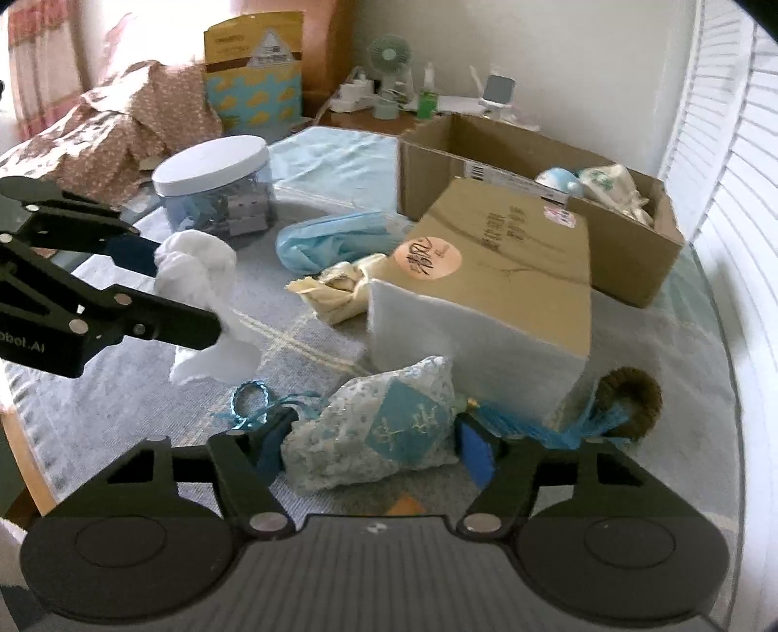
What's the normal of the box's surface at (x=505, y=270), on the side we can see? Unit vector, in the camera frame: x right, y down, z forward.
[0.04, -0.69, -0.72]

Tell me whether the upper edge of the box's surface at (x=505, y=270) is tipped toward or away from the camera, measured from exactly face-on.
Away from the camera

